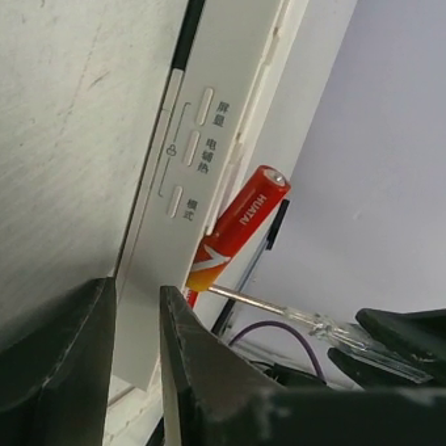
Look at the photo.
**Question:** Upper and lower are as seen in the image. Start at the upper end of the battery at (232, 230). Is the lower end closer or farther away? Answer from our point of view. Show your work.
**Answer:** Ends: lower (188, 288); upper (277, 170)
Axis, upper to lower (right, down, forward): (-0.53, 0.72, 0.45)
Result: Farther away.

